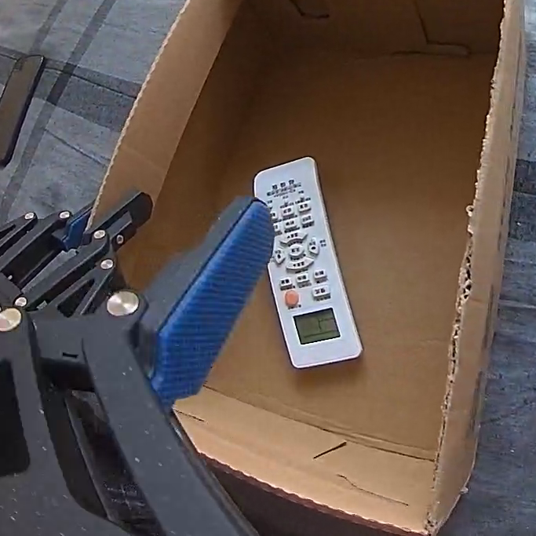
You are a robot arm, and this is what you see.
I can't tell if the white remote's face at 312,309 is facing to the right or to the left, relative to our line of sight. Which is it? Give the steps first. Normal (right, down, forward): x=-0.48, y=-0.08, z=-0.88
Result: Left.
